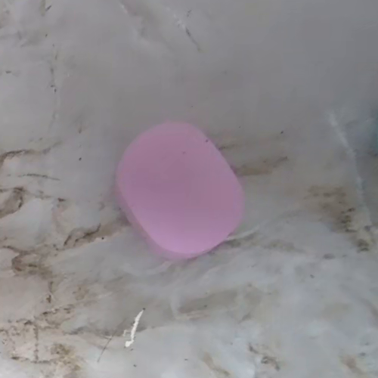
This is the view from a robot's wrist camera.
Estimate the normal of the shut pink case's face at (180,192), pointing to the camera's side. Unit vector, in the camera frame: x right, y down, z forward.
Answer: [0.17, -0.26, -0.95]
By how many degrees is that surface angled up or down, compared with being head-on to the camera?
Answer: 15 degrees up
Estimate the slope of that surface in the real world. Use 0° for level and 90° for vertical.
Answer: 1 degree
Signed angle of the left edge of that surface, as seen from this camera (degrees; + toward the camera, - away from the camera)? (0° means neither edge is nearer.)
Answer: 10
